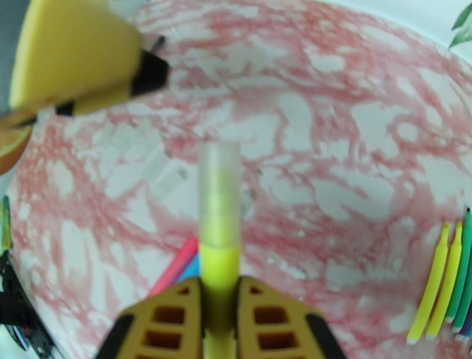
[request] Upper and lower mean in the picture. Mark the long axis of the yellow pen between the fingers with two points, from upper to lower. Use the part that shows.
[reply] (218, 143) and (221, 358)
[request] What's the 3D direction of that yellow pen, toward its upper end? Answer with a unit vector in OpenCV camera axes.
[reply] [0.00, -1.00, -0.09]
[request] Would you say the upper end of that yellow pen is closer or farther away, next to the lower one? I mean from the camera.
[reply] Closer.
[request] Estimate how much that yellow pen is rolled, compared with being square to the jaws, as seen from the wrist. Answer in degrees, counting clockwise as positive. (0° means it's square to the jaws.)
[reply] 0
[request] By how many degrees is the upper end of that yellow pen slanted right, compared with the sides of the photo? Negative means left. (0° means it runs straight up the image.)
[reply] -1
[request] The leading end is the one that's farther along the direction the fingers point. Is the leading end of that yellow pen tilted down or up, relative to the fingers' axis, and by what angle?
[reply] Up by 66 degrees.
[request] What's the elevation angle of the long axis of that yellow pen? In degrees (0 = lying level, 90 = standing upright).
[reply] 26 degrees.
